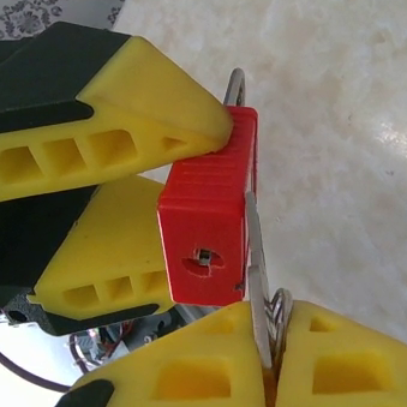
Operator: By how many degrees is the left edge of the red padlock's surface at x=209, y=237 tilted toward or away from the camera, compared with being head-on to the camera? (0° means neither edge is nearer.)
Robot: 12 degrees away from the camera
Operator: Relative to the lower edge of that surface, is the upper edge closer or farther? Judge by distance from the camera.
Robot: closer
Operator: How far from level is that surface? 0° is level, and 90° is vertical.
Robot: 58 degrees
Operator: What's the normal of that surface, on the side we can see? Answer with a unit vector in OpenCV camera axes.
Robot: [-0.15, 0.69, -0.71]
